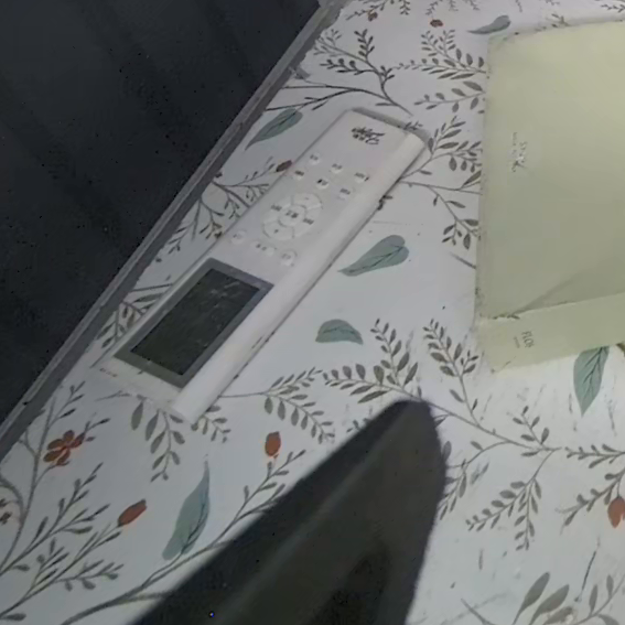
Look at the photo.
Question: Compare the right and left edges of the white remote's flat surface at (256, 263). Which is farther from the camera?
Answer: left

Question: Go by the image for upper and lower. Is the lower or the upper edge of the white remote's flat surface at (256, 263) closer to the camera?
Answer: lower

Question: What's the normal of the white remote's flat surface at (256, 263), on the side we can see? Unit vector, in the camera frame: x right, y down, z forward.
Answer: (-0.32, -0.49, -0.81)

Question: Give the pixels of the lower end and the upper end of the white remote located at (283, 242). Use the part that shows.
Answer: (147, 399) and (394, 116)

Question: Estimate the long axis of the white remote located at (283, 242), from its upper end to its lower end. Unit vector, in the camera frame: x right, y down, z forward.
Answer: (-0.56, 0.79, -0.25)

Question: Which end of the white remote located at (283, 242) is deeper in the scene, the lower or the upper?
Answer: upper

